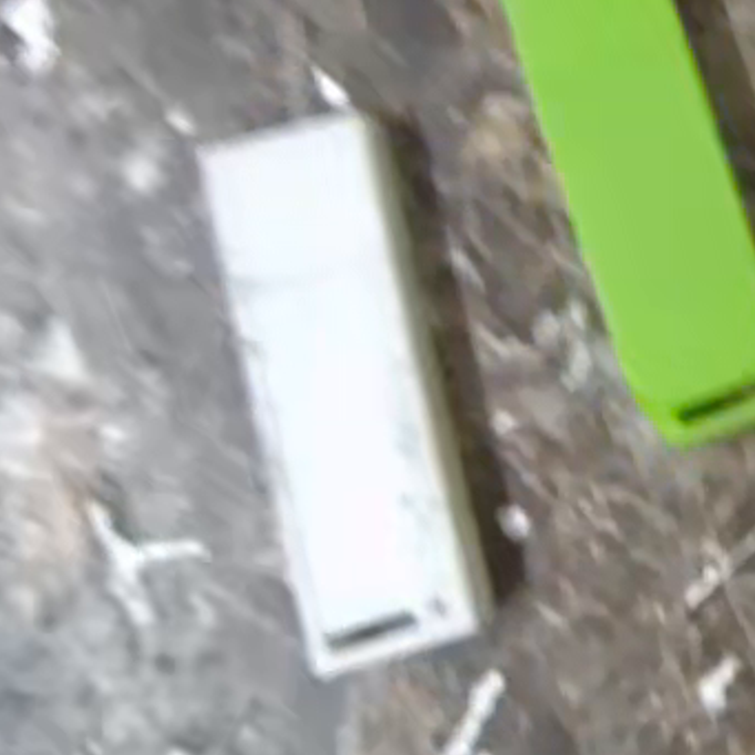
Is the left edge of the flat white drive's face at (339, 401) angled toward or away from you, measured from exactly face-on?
away from me
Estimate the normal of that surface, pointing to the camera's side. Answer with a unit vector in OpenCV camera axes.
x=-0.32, y=0.08, z=-0.94
